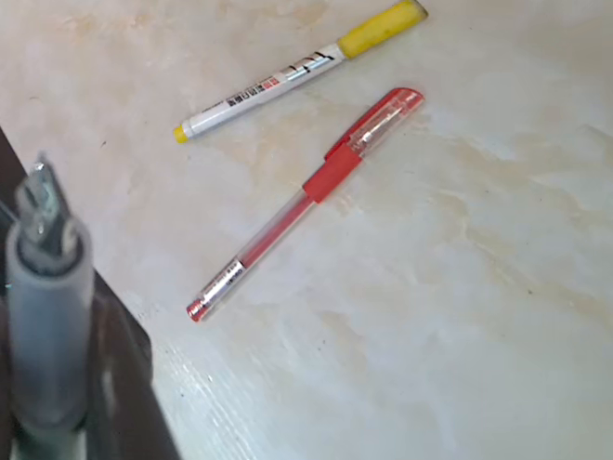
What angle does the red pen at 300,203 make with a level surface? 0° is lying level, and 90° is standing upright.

1°

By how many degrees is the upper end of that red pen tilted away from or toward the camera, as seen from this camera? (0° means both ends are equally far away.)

10° toward the camera

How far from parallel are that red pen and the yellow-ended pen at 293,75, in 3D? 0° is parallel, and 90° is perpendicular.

21°

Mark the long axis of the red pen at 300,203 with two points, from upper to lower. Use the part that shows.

412,86 and 190,317

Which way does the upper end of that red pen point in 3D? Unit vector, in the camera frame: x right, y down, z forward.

(0.70, -0.69, -0.18)

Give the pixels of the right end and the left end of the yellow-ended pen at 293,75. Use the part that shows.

424,7 and 175,136

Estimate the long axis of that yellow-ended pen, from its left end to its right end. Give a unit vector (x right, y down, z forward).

(0.88, -0.39, -0.27)

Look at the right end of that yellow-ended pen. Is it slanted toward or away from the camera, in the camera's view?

Toward the camera

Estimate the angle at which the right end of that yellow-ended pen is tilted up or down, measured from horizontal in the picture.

28° up

